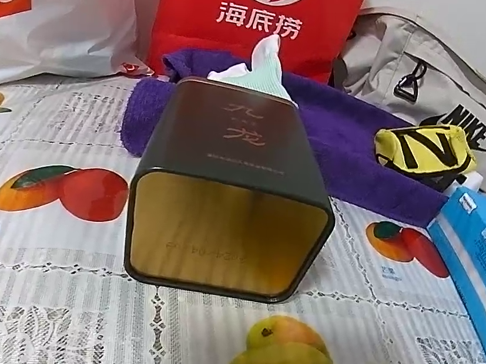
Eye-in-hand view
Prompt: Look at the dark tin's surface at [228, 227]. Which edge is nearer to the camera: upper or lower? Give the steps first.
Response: Normal (right, down, forward): x=0.02, y=0.54, z=-0.84
Result: Upper

